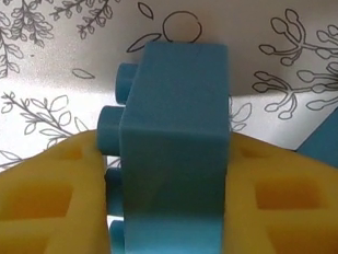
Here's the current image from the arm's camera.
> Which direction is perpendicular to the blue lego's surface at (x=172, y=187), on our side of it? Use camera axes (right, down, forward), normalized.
(-0.10, 0.63, -0.77)
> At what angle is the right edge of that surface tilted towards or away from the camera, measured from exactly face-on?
8 degrees towards.
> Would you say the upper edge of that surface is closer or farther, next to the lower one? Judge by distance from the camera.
Closer.
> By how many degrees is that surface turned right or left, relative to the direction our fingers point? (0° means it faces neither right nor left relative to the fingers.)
7 degrees left.
